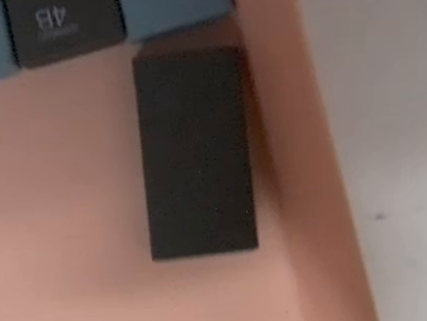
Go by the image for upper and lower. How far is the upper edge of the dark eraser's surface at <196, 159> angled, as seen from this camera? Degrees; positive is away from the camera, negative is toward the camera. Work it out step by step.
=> Normal (right, down, forward): [0.08, 0.01, -1.00]
Result: -1
